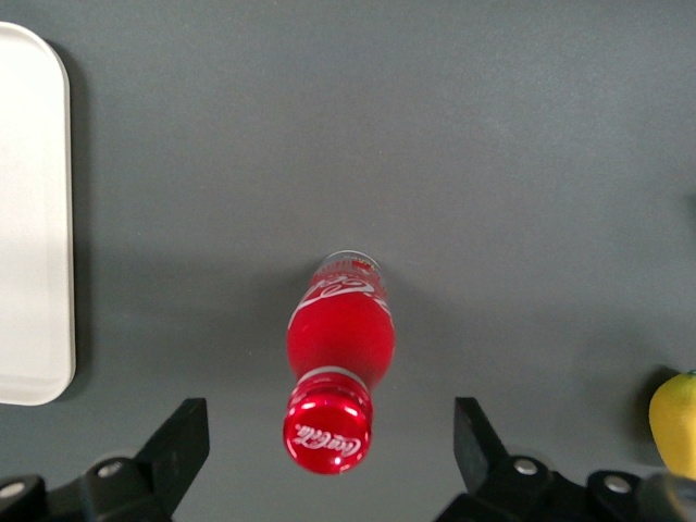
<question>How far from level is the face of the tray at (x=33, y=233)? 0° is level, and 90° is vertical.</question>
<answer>1 deg.</answer>
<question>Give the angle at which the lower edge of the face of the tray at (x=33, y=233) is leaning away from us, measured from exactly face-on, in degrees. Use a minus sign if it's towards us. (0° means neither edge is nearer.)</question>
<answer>10</answer>
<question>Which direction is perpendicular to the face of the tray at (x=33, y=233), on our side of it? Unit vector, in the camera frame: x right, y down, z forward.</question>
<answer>[-0.02, 0.19, -0.98]</answer>
